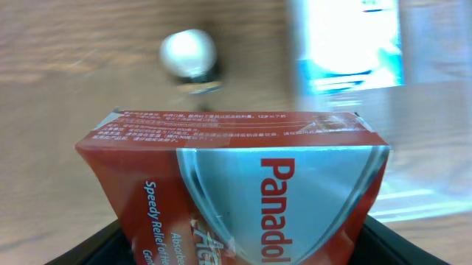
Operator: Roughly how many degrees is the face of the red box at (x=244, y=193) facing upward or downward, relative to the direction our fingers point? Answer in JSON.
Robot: {"direction": "up", "degrees": 2}
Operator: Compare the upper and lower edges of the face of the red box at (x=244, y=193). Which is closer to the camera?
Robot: upper
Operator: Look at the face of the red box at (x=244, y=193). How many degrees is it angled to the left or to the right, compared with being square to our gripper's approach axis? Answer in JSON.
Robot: {"direction": "none", "degrees": 0}
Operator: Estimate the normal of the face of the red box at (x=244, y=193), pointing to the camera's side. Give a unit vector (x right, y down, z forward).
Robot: (-0.01, 0.41, -0.91)
